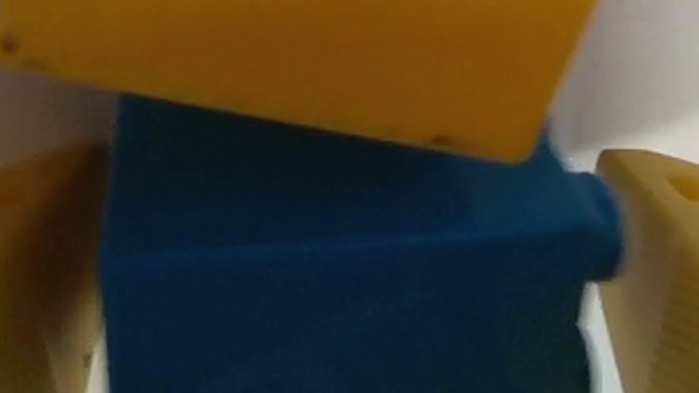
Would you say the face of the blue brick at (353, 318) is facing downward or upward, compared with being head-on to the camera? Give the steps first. Normal (right, down, forward): x=0.17, y=0.58, z=-0.80
Result: down
